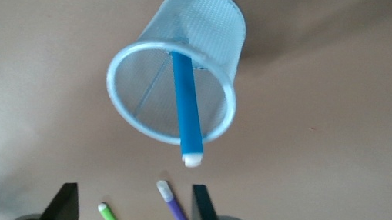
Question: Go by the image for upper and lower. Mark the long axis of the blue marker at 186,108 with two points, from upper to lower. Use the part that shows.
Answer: 180,51 and 193,167

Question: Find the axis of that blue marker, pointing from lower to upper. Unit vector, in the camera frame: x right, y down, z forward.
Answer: (-0.11, -0.95, 0.27)

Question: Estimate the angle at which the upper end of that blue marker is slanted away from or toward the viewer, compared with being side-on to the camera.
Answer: 17 deg away

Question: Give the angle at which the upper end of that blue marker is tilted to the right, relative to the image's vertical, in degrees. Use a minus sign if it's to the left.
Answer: -6

